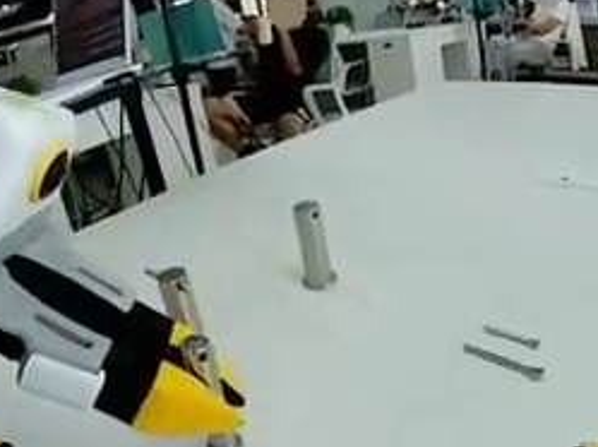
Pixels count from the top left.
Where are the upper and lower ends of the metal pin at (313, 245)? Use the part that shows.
(305, 201) and (320, 289)
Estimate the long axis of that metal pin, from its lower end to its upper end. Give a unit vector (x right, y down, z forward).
x=-0.17, y=-0.91, z=-0.37
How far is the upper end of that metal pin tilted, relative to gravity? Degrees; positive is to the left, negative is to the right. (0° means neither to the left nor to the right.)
0
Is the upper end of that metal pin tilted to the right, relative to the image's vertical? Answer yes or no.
No.
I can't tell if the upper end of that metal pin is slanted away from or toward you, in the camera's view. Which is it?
Toward.
